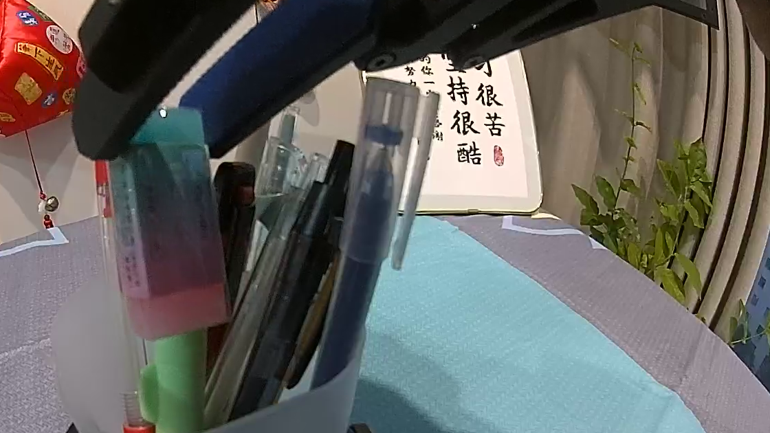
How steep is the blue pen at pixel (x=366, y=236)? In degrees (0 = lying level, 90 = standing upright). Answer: 78 deg.
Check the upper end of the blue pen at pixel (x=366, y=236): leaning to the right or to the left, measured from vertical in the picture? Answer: To the right.
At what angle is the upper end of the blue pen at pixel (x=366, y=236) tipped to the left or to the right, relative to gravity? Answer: 8 deg to the right.
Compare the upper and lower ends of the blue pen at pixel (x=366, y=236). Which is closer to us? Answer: The upper end.
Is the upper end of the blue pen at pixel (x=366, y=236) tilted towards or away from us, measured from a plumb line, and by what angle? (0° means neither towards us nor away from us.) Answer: 9 deg away from us.
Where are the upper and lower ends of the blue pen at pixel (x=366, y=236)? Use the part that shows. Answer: (x=395, y=81) and (x=326, y=390)
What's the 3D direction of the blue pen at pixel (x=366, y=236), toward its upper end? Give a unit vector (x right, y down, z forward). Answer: [0.23, -0.94, -0.24]
